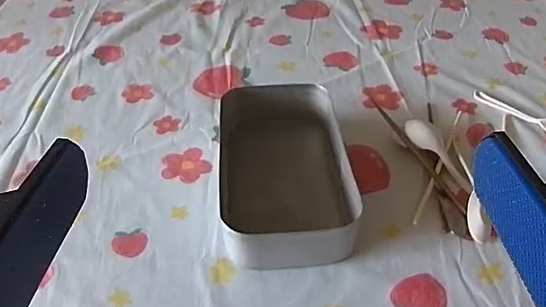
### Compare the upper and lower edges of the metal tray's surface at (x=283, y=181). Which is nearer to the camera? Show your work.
Normal (right, down, forward): x=0.01, y=-0.71, z=-0.70
Result: Lower.

